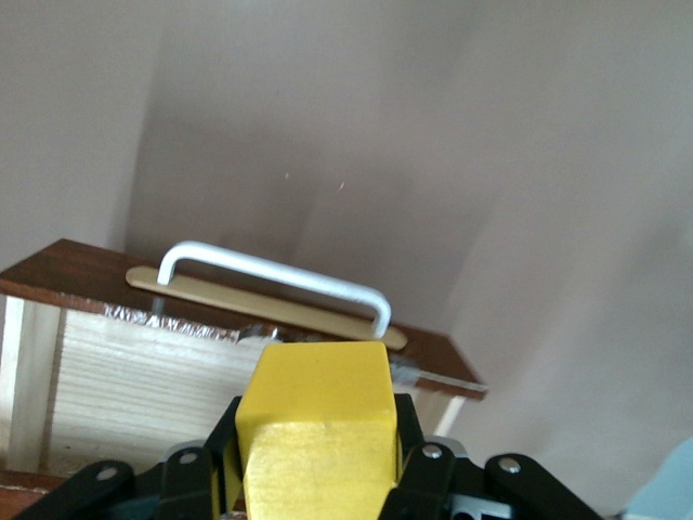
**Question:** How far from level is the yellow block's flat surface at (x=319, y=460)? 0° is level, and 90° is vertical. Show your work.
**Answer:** Normal (right, down, forward): x=-0.01, y=0.25, z=-0.97
Up: x=0.11, y=0.39, z=-0.92
Result: 11°

